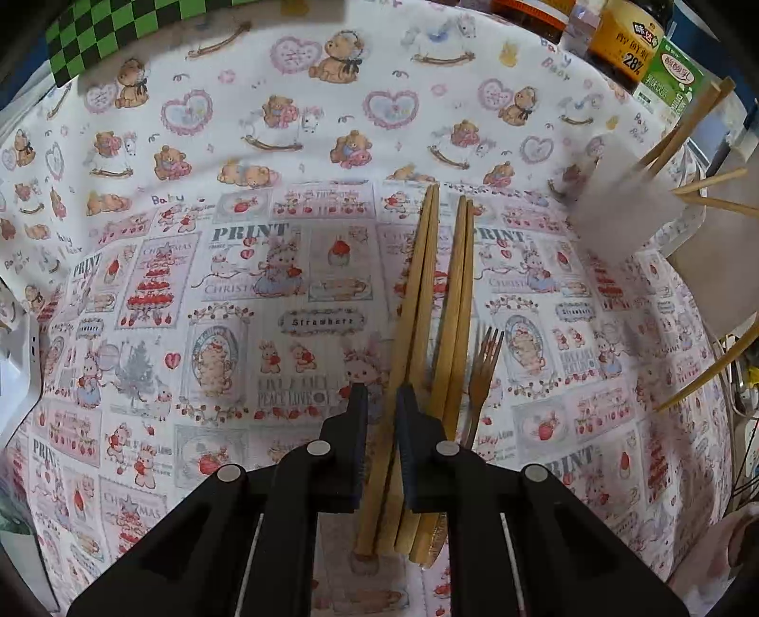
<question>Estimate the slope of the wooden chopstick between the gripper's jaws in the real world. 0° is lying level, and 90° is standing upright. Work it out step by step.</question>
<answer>Ends: lower [359, 554]; upper [428, 185]
Axis, upper to lower (right, down, forward): (-0.20, 0.83, -0.52)
Up: (0.12, -0.48, -0.87)
Result: 1 degree.</answer>
